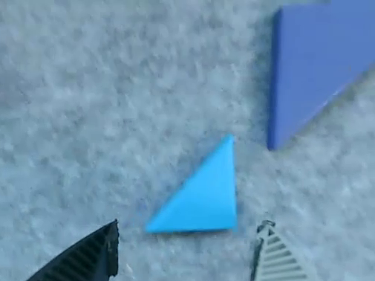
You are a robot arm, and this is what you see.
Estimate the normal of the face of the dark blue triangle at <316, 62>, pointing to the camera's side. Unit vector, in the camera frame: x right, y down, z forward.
x=-0.04, y=0.08, z=-1.00
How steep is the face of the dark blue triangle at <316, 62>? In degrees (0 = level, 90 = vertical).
3 degrees.
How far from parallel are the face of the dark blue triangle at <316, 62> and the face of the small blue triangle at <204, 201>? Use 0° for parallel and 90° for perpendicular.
4 degrees.
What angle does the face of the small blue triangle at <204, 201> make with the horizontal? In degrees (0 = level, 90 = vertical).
7 degrees.
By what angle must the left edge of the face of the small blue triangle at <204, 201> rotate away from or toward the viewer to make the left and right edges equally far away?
Turn it toward the viewer by 4 degrees.
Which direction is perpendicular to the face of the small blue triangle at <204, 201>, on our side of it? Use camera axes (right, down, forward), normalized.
x=-0.11, y=0.05, z=-0.99
